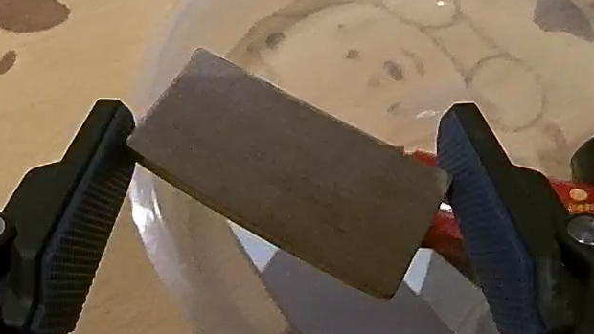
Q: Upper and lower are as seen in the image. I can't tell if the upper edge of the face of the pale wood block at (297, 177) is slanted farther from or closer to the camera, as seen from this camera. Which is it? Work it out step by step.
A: Normal (right, down, forward): [-0.03, -0.35, -0.94]
Result: farther
